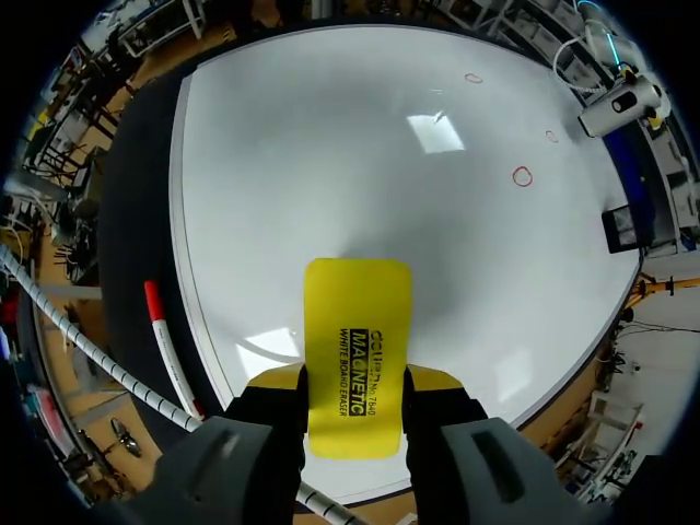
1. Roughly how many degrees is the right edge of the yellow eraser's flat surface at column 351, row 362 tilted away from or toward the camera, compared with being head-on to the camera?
1° away
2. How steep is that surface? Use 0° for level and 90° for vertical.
3°
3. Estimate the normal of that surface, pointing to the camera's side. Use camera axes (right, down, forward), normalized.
[0.01, -0.12, -0.99]
